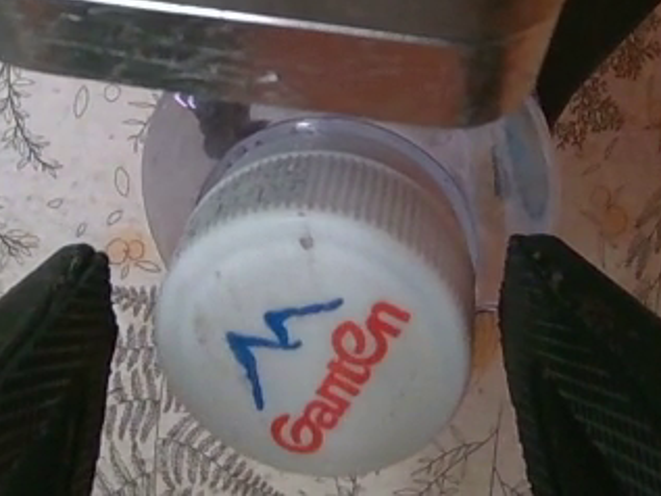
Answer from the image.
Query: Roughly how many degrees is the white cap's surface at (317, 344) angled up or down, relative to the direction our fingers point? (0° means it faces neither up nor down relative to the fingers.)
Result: 7° up.
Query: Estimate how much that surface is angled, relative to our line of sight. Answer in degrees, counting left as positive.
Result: 6
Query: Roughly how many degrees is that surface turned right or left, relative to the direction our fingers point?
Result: 6° left.
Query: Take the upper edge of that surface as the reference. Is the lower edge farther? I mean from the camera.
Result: Yes.
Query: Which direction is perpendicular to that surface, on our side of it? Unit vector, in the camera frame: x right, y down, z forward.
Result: [-0.07, 0.59, -0.80]
